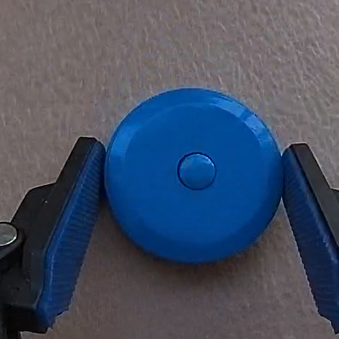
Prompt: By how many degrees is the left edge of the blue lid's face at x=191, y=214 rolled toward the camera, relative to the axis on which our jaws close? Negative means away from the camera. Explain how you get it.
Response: Normal (right, down, forward): x=0.00, y=-0.01, z=-1.00
Line between the fingertips: x=1.00, y=0.01, z=-0.04
Result: 2

